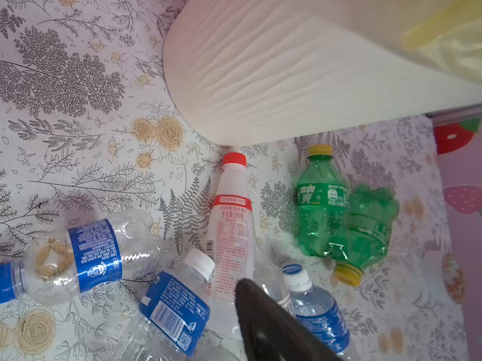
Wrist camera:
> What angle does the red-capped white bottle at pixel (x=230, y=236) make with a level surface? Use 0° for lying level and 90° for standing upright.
9 deg
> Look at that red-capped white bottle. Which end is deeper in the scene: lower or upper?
The upper end
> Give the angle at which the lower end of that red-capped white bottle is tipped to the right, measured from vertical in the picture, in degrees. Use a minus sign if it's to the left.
-4
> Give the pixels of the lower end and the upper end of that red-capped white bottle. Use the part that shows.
(x=223, y=335) and (x=236, y=152)
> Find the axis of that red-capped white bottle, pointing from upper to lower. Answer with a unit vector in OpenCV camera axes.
[-0.07, 0.90, -0.42]
